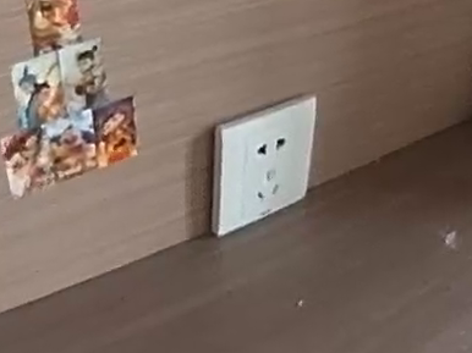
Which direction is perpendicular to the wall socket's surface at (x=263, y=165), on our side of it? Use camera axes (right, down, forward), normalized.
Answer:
x=0.63, y=0.41, z=-0.66
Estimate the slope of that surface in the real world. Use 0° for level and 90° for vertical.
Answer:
89°
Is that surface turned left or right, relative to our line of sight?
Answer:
right
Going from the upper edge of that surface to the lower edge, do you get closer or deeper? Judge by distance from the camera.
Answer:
deeper
